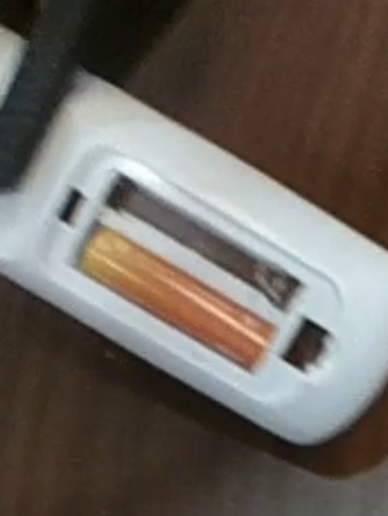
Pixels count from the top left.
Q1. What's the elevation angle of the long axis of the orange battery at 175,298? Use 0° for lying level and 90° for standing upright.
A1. 28°

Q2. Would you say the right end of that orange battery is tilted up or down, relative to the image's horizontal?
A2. down

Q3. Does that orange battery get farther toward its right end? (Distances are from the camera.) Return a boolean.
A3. false

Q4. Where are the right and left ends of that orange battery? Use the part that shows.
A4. 264,352 and 86,243

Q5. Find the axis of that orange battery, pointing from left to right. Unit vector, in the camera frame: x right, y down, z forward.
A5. x=0.84, y=0.52, z=-0.16

